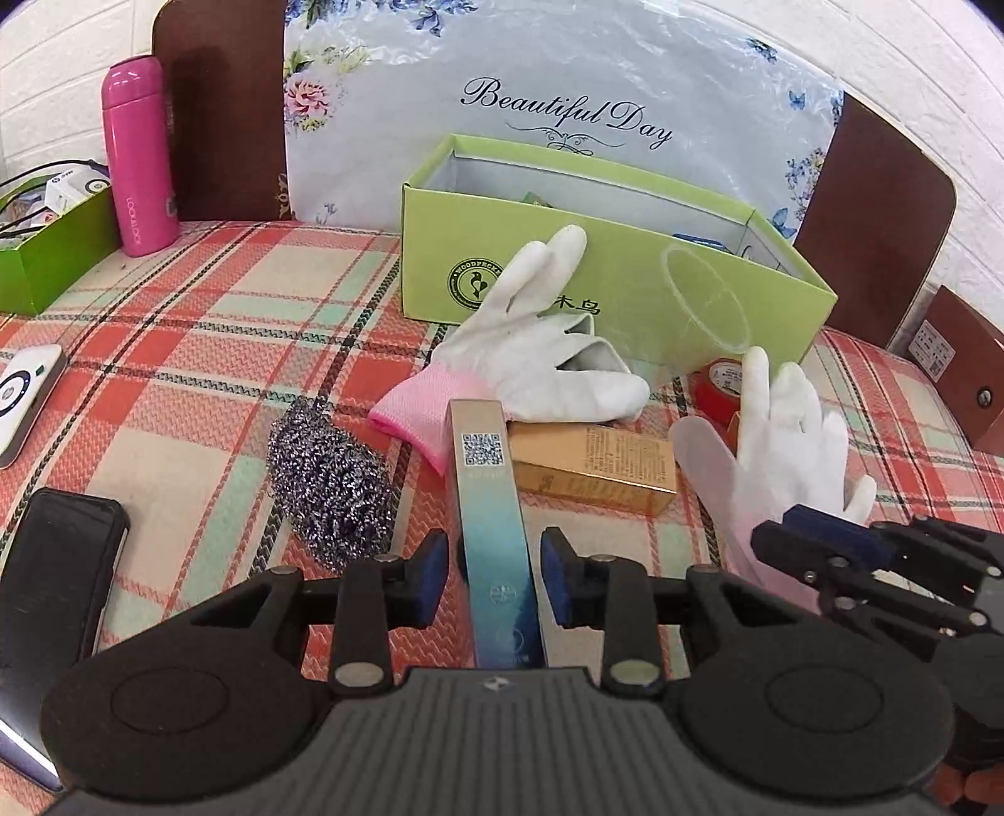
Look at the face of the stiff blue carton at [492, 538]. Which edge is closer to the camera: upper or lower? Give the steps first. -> Normal (right, down, forward): x=0.05, y=-0.70, z=-0.71
Result: Lower.
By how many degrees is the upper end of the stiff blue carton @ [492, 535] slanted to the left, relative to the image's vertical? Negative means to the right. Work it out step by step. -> Ends: upper [476, 398]; lower [509, 671]
Result: 7
